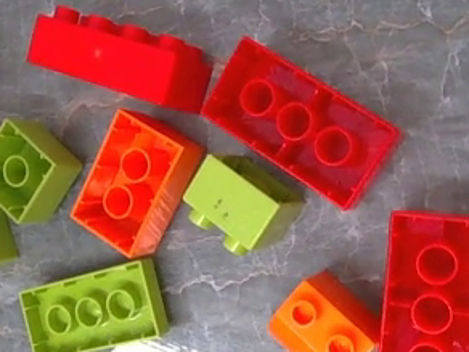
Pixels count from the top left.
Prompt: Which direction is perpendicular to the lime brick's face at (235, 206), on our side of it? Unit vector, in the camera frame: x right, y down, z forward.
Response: (-0.37, 0.01, -0.93)

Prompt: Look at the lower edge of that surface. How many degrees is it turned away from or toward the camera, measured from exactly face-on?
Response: away from the camera by 3°

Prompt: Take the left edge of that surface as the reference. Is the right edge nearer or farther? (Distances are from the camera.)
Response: nearer

